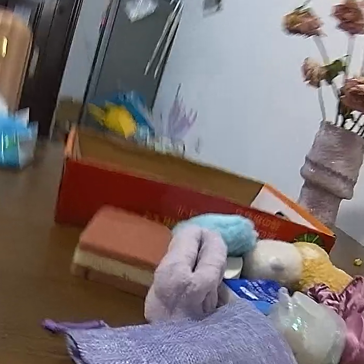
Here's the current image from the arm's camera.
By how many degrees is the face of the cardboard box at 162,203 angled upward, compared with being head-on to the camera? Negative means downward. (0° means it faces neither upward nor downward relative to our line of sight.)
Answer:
-20
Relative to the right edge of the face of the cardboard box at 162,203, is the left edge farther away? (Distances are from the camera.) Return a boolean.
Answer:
false
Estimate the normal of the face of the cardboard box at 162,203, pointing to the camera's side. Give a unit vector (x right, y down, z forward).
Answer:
x=0.22, y=0.29, z=-0.93
